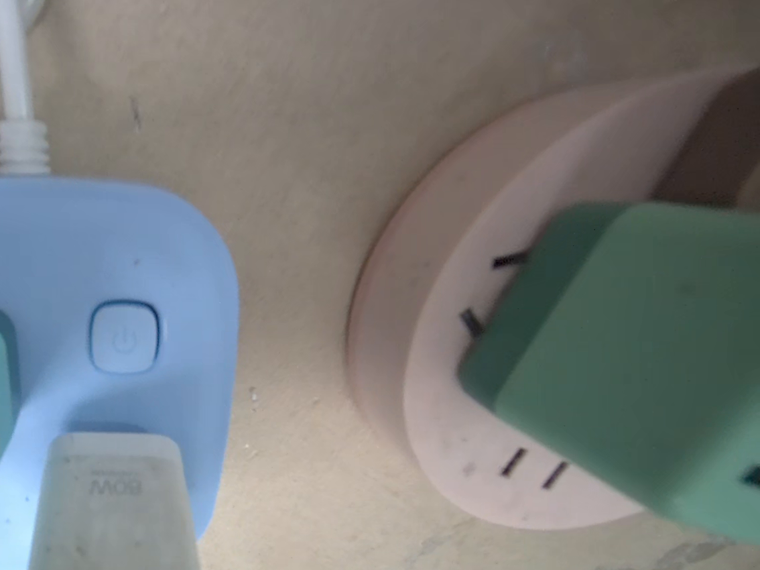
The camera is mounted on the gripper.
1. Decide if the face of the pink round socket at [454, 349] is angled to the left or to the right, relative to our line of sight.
to the right
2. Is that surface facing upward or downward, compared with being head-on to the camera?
downward
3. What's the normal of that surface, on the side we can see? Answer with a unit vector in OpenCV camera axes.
x=0.47, y=0.23, z=-0.85
